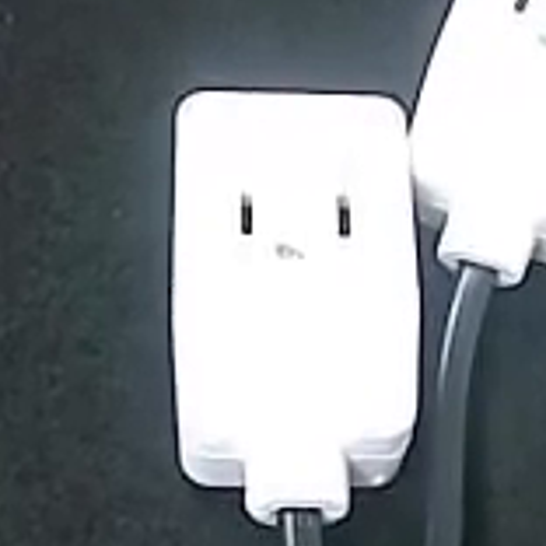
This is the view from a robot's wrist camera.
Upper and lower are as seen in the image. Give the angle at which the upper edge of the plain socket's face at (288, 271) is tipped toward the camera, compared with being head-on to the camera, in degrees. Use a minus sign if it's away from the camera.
-29

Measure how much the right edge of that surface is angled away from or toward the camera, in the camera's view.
away from the camera by 5°

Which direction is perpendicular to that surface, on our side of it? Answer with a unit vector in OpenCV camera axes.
[0.07, -0.49, -0.87]

